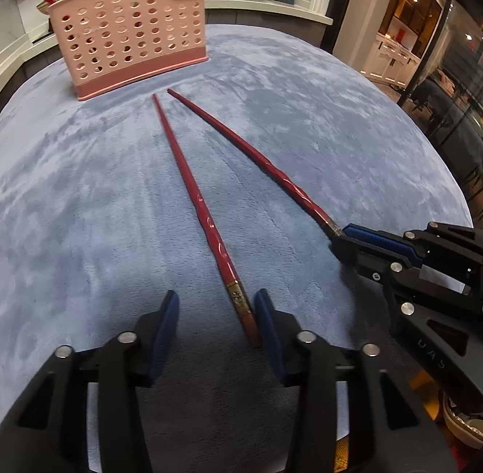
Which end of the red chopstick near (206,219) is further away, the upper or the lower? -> upper
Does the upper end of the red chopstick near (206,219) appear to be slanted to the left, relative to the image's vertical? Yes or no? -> yes
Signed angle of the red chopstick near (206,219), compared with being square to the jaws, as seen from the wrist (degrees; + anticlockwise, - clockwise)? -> 27
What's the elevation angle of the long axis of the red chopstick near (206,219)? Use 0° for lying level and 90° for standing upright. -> 0 degrees
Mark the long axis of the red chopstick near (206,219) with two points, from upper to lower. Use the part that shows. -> (153,94) and (259,345)
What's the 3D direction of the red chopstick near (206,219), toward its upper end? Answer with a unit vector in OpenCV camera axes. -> [-0.41, -0.86, 0.30]
